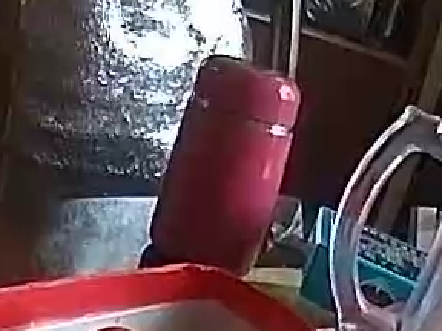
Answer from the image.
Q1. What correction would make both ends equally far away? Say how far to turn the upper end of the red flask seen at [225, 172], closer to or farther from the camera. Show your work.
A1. Ends: upper [262, 63]; lower [184, 282]
Axis, lower to upper (right, down, forward): x=0.36, y=-0.92, z=-0.16
Result: Turn it 10 degrees farther from the camera

